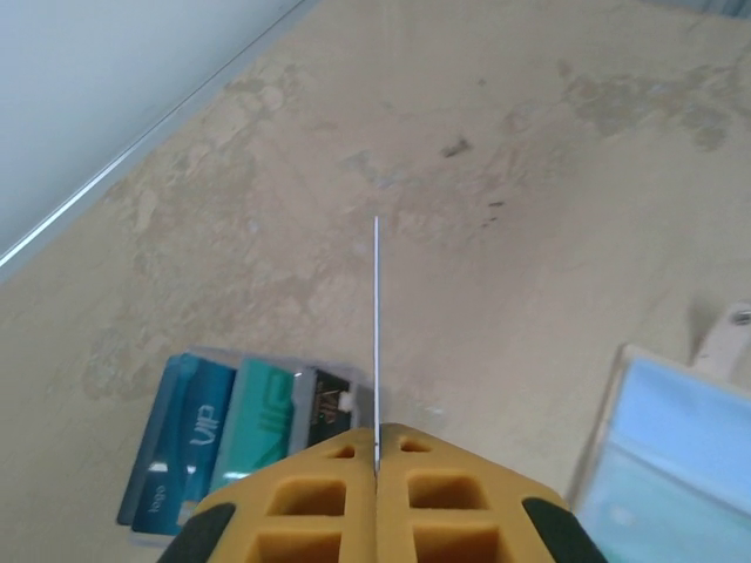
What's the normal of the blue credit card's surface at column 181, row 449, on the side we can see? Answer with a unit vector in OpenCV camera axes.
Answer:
x=0.64, y=-0.35, z=-0.68
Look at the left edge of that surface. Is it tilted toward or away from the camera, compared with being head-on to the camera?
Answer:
toward
